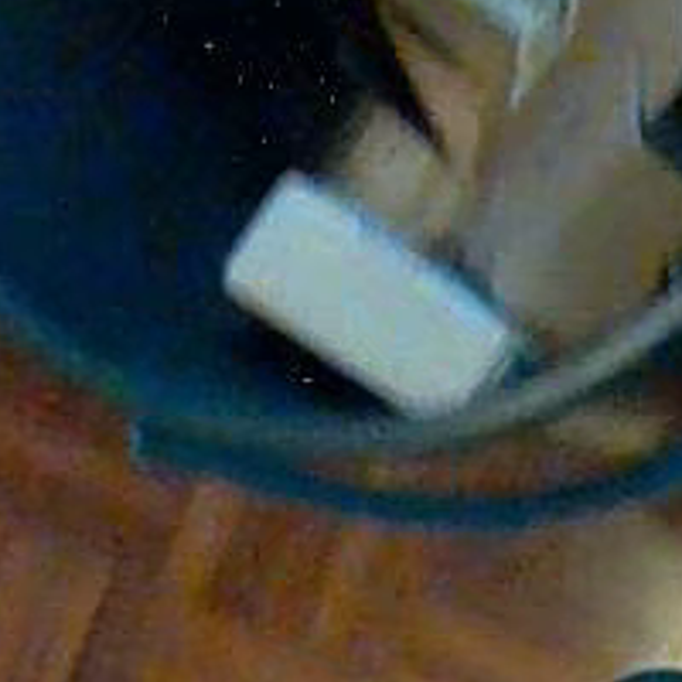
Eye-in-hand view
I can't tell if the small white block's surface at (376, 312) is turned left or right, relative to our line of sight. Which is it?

left

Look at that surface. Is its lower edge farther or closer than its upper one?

closer

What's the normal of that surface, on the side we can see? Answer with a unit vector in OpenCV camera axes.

(-0.25, -0.24, -0.94)

